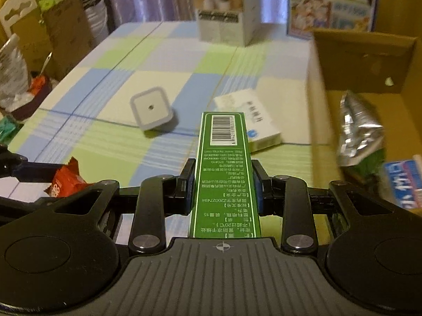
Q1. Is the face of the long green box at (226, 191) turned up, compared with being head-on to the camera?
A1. yes

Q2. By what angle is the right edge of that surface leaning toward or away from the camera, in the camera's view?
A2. away from the camera by 2°

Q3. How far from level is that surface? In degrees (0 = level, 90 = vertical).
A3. 14°

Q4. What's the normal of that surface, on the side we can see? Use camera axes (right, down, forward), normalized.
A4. [0.00, -0.77, -0.64]

